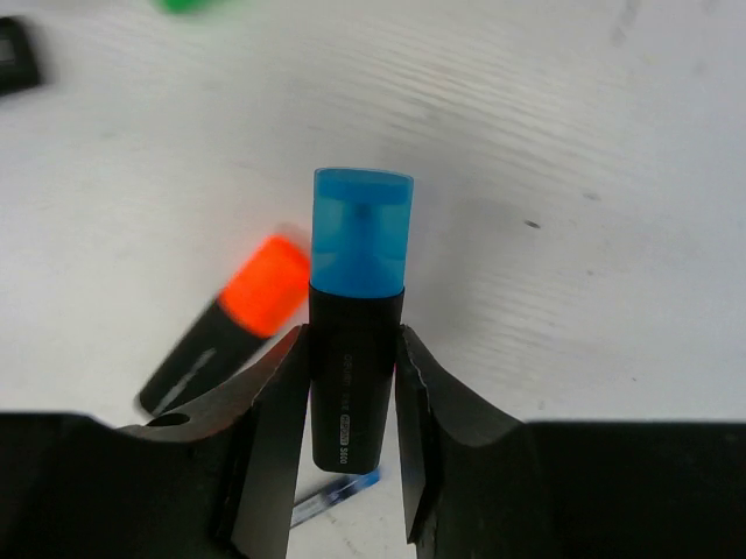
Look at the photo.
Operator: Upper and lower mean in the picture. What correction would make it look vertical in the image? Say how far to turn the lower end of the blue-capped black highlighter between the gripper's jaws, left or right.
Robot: Turn it 1° right.
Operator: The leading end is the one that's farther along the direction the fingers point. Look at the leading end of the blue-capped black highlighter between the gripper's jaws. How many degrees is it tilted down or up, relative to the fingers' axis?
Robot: 62° up.
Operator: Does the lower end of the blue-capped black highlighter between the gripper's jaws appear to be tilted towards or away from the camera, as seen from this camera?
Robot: Away from the camera.
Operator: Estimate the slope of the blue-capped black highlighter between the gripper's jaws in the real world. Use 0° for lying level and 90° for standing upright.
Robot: 7°.
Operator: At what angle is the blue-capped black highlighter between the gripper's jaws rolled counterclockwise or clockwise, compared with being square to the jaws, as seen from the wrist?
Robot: 2° clockwise.
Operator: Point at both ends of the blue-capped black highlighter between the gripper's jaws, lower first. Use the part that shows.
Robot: (x=350, y=473) and (x=357, y=168)
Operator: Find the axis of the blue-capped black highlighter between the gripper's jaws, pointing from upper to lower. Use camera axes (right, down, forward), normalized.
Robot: x=-0.04, y=0.92, z=0.38
